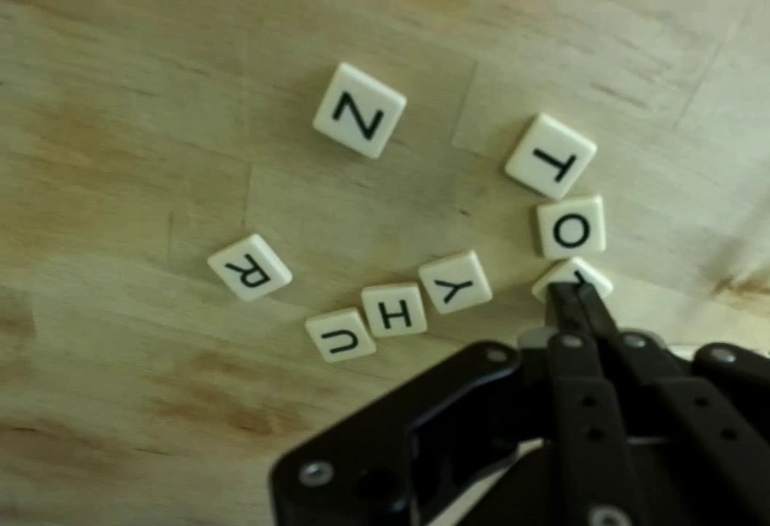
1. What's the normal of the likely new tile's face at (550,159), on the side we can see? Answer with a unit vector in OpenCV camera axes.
(-0.20, 0.50, -0.84)
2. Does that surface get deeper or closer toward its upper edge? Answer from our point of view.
closer
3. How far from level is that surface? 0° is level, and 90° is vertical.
4 degrees
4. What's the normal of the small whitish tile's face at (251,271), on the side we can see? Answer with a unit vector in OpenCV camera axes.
(-0.13, 0.51, -0.85)
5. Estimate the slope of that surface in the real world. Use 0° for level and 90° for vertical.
2 degrees
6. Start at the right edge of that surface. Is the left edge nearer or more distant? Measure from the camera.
more distant
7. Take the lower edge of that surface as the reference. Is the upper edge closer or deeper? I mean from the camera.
closer
